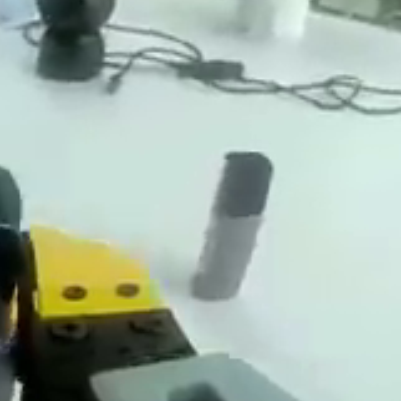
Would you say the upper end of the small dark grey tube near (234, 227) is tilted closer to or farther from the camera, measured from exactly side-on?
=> closer to the camera
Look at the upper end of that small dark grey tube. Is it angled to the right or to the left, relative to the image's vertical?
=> to the right
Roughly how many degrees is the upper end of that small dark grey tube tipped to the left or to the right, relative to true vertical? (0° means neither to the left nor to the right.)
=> 0°
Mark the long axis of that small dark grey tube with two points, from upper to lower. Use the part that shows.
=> (253, 152) and (211, 300)
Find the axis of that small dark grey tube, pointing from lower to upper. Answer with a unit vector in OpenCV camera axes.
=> x=0.18, y=-0.89, z=-0.43
